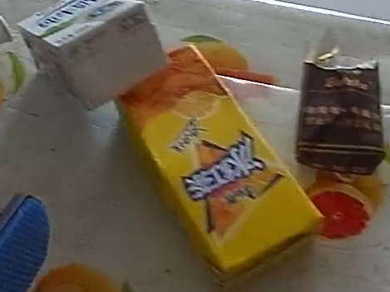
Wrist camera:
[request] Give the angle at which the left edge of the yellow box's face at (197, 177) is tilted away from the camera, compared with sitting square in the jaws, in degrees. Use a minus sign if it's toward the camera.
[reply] -1
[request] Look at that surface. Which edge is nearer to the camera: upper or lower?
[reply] Lower.
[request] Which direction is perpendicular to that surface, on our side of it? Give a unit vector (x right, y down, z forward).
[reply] [-0.07, -0.55, -0.83]
